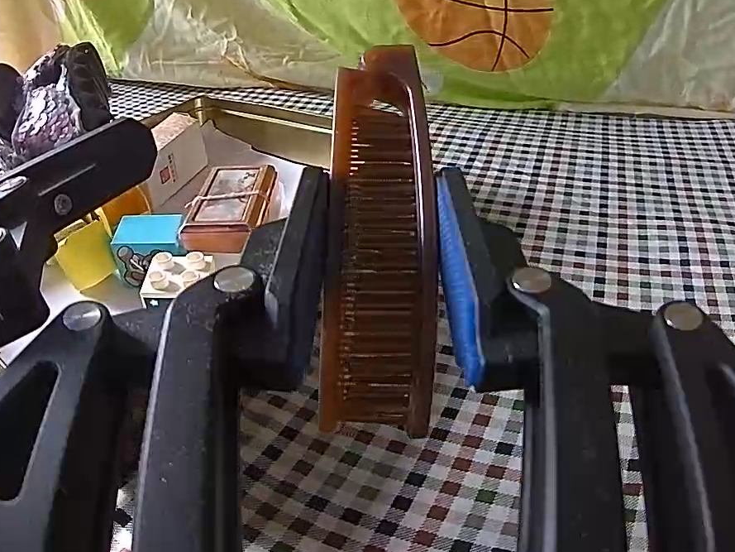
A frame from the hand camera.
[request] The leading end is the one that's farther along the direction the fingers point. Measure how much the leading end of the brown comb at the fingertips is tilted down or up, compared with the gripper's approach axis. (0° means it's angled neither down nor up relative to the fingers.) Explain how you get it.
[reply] Ends: upper x=386, y=45; lower x=375, y=435
Axis, lower to upper (right, down, forward): (0.04, -0.98, 0.17)
Fingers: (0.02, -0.65, 0.76)
Result: Up by 40 degrees
